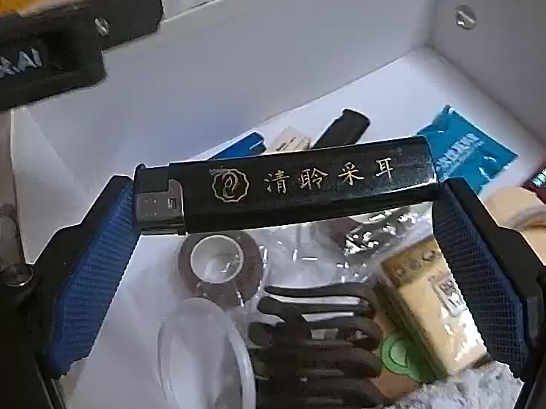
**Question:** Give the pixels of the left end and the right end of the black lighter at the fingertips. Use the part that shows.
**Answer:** column 133, row 204 and column 434, row 164

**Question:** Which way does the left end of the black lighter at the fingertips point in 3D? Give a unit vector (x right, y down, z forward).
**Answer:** [-0.99, 0.13, -0.05]

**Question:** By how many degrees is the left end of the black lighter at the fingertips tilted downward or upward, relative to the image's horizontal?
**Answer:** 8 degrees down.

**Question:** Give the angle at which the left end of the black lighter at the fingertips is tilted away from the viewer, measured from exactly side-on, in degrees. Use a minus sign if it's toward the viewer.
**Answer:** -5

